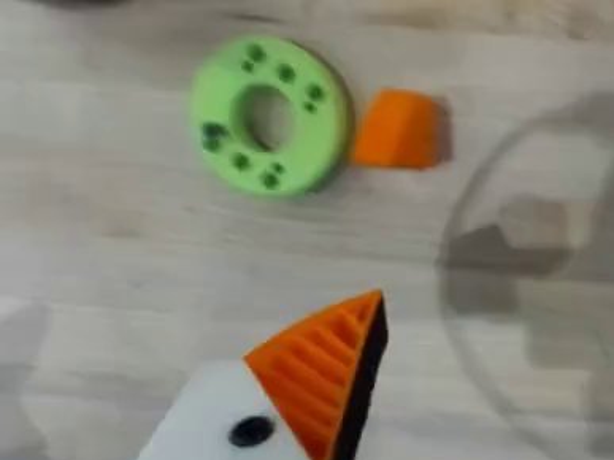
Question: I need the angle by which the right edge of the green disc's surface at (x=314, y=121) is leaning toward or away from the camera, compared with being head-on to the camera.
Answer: 22 degrees toward the camera.

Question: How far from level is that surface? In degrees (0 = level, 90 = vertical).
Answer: 0 degrees.

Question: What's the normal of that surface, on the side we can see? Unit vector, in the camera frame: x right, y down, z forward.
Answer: [-0.39, 0.11, -0.92]

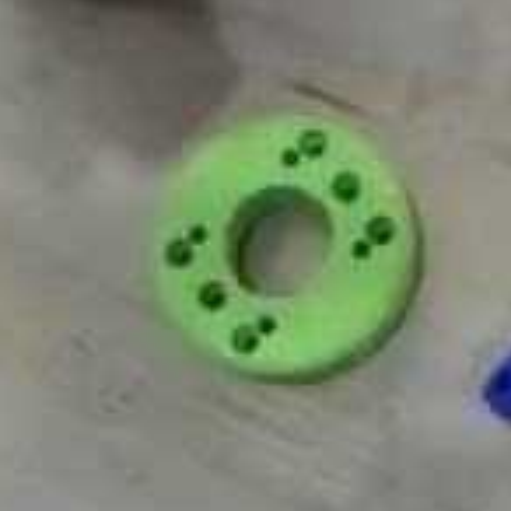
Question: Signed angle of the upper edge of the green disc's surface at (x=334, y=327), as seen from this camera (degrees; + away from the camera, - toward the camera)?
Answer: 14

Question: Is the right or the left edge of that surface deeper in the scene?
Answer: The left edge.

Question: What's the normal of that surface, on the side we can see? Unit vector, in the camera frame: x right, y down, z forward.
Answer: [-0.23, -0.28, -0.93]

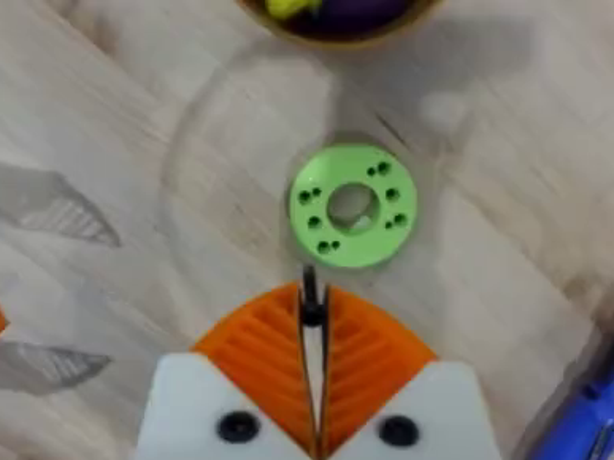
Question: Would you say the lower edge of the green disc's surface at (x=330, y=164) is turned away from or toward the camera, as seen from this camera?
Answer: Away from the camera.

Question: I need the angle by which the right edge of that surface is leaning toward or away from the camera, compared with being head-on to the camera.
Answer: 3 degrees away from the camera.

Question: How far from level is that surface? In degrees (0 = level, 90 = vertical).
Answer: 0 degrees.

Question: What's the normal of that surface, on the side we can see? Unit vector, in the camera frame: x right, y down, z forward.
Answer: [0.02, 0.25, -0.97]

